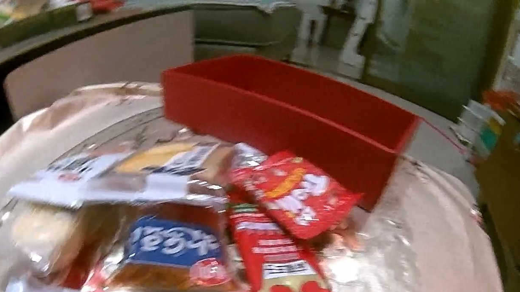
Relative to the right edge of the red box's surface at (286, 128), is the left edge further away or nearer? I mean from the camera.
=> Further away.
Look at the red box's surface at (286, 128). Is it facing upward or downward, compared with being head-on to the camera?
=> Down.
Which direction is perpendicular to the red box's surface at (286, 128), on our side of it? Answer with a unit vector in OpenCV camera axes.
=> (-0.55, 0.30, -0.78)
